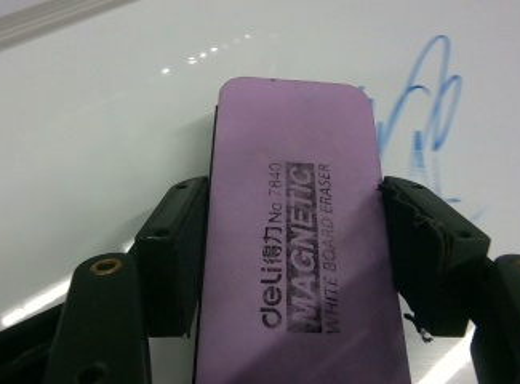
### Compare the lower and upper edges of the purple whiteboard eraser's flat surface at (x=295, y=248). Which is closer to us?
lower

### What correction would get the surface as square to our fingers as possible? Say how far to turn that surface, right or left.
turn it 5° left

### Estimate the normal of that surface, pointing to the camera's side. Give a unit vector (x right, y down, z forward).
x=0.07, y=-0.40, z=-0.92

